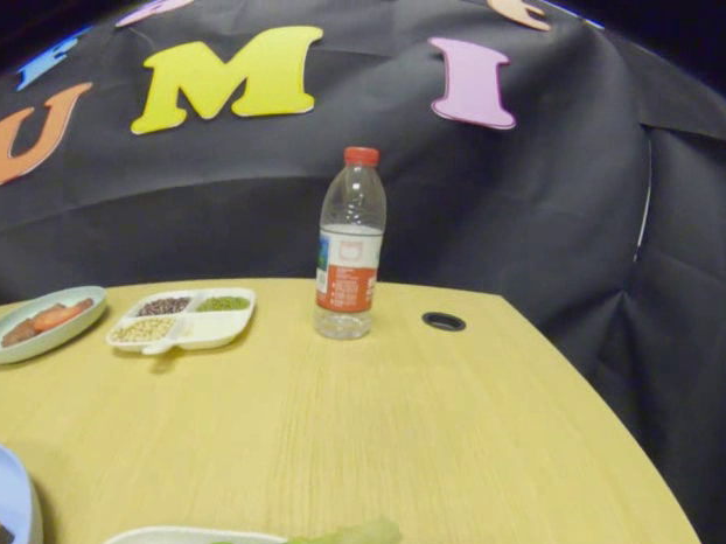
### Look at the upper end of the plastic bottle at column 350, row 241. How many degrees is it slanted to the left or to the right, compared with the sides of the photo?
6° right

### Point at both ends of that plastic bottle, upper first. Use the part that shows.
column 360, row 147 and column 341, row 338

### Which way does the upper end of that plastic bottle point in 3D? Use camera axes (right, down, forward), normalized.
x=0.09, y=-0.98, z=-0.18

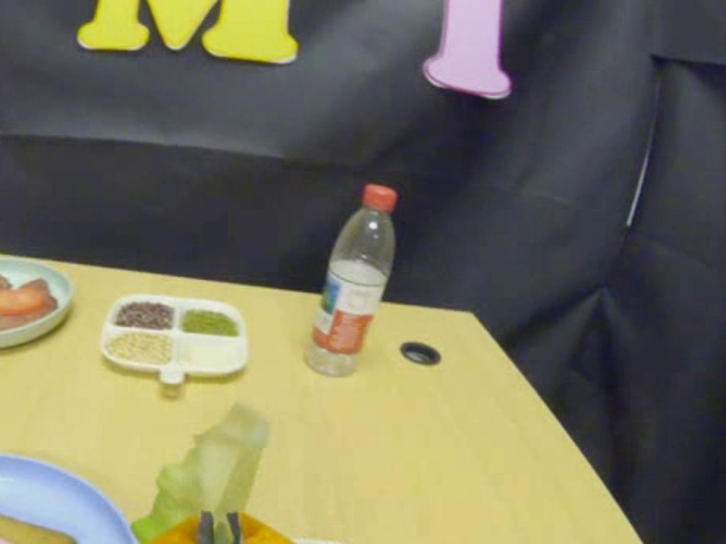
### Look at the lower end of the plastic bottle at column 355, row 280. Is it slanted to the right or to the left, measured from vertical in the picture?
left

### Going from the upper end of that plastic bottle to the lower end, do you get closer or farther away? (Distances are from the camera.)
farther away

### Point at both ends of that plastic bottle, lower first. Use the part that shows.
column 323, row 374 and column 383, row 185

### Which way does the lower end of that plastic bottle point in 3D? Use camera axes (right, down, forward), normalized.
x=-0.26, y=0.94, z=0.24

